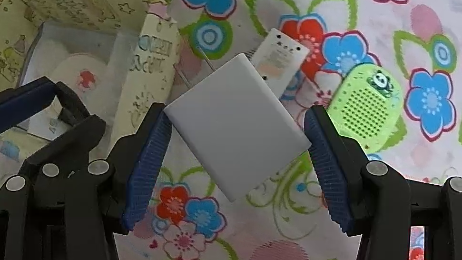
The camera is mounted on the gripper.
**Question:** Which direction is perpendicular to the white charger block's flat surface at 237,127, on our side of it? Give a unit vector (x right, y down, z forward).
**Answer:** (-0.11, 0.06, -0.99)

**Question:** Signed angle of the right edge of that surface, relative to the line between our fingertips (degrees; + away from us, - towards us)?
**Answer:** -5

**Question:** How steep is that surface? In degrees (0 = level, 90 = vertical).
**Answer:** 10°.

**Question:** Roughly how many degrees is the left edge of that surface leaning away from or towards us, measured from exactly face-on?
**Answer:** Away from us by 5°.

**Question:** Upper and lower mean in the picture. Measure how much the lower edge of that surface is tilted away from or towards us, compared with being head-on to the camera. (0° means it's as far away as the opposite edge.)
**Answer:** Away from us by 3°.

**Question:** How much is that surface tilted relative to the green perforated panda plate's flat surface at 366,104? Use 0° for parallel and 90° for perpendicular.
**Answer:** 10°.

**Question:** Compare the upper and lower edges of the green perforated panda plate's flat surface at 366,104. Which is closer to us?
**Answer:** The lower edge.

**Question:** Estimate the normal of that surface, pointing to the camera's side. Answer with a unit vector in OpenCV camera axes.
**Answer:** (-0.03, -0.10, -0.99)

